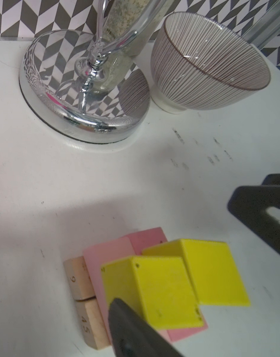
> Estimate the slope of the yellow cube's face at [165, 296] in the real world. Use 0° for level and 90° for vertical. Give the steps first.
Normal (right, down, forward): (0.59, -0.49, -0.64)
Up: (0.59, -0.50, -0.64)
Result: 1 degree
